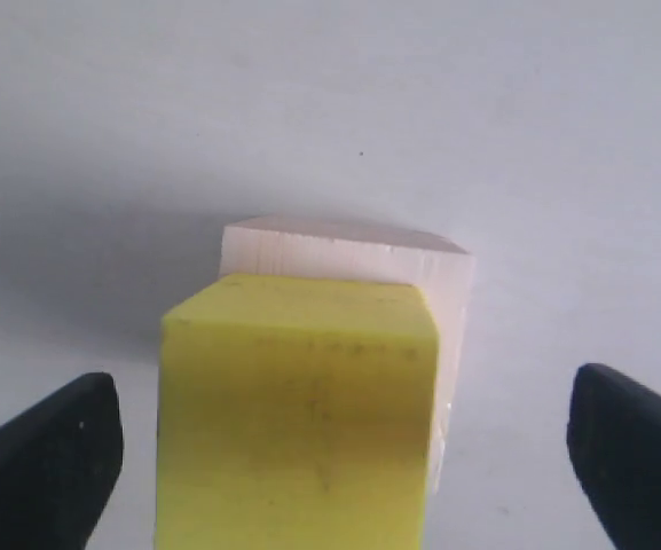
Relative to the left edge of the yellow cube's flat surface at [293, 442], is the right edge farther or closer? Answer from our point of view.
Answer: closer
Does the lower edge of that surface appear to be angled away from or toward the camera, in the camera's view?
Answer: away
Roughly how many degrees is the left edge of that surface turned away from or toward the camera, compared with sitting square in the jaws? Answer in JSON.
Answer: {"direction": "away", "degrees": 5}
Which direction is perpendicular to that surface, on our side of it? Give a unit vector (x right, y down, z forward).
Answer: x=-0.09, y=0.19, z=-0.98
